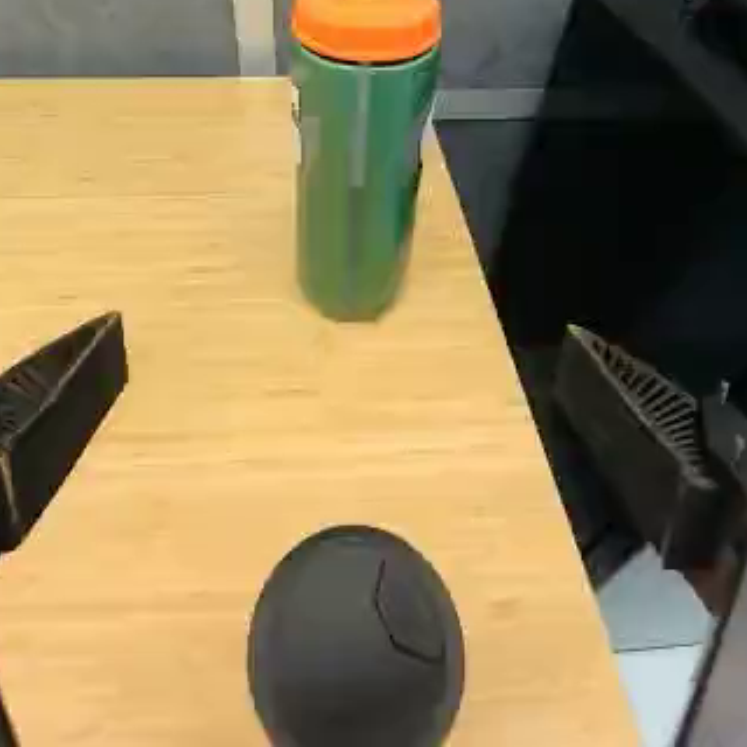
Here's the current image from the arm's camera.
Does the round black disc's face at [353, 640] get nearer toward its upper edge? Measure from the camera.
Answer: No.
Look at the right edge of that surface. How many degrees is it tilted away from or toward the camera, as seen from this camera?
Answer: Away from the camera by 2 deg.
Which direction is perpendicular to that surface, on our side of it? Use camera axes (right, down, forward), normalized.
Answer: [0.07, -0.54, -0.84]
